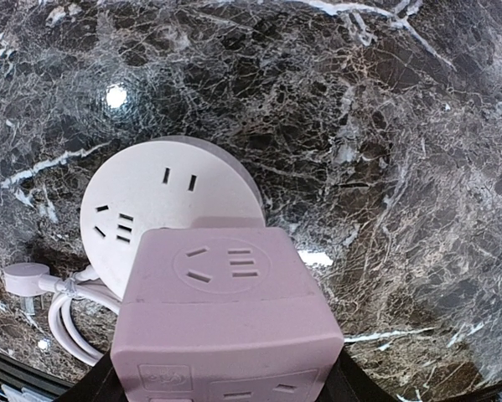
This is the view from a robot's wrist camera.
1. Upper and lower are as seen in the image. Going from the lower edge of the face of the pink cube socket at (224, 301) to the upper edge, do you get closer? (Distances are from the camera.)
No
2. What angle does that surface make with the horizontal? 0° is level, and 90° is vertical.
83 deg
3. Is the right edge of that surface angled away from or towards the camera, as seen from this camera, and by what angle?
4 deg away
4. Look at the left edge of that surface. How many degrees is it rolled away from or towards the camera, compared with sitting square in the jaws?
4 deg towards
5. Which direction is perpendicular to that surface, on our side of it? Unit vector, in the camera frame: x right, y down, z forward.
(0.09, -0.92, -0.38)
